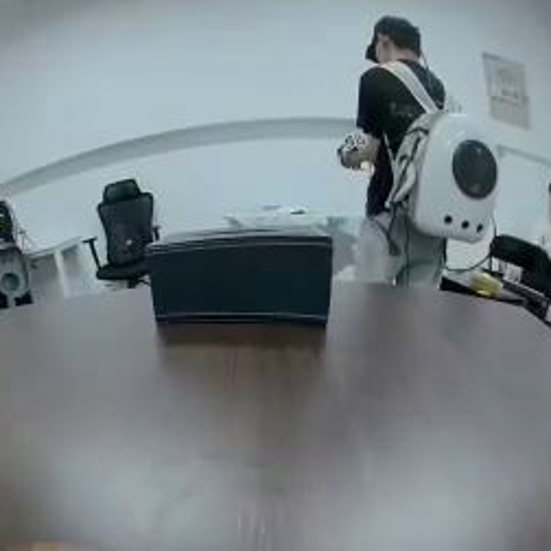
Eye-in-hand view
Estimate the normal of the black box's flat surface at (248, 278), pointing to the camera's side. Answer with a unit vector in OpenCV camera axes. (-0.01, 0.24, -0.97)
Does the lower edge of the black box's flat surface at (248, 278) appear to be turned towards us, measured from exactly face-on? no
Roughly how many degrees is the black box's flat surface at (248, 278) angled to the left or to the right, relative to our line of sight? to the left by 4°
